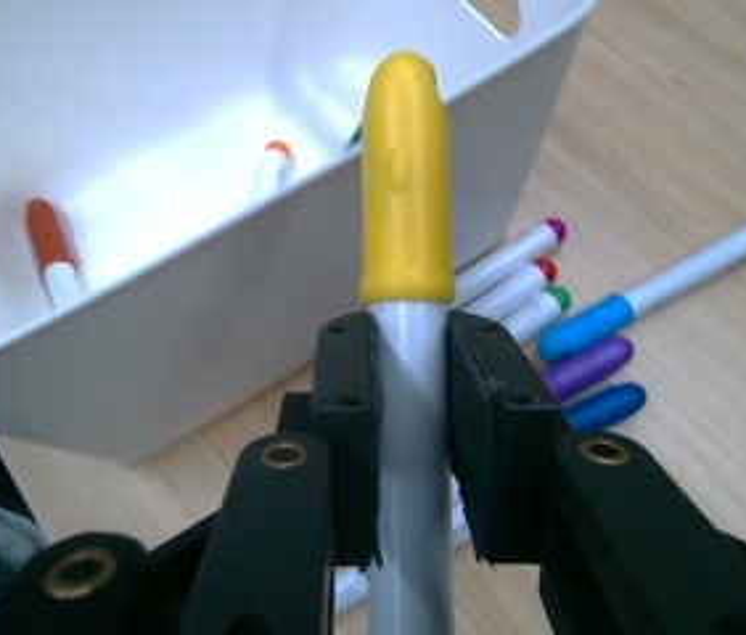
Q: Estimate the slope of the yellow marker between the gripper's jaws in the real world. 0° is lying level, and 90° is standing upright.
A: 16°
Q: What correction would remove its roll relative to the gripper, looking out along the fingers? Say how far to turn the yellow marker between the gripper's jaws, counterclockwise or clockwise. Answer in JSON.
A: {"turn": "CW", "degrees": 1}
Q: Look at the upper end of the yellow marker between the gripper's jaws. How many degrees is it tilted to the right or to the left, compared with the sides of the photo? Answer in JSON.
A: {"direction": "left", "degrees": 1}
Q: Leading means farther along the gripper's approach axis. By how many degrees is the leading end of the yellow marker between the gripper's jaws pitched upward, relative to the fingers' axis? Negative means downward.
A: 66
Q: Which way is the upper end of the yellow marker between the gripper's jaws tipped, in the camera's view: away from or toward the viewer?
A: away
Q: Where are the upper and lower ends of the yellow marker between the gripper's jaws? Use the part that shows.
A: column 404, row 51 and column 409, row 304
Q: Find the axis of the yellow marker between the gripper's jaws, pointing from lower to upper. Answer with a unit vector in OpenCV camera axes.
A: x=-0.01, y=-1.00, z=0.10
